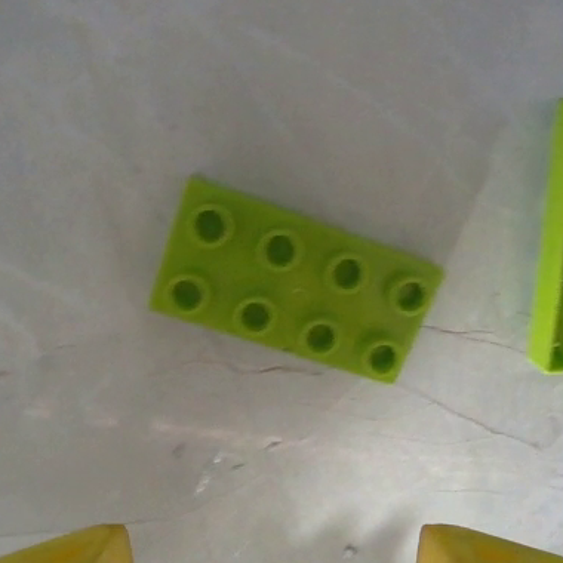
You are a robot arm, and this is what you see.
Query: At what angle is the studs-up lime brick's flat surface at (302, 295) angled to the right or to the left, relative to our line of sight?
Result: 10° right
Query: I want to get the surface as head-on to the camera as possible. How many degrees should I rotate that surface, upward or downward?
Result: turn it 11° up
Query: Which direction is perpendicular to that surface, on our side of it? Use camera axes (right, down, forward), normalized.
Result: [0.14, 0.17, -0.98]
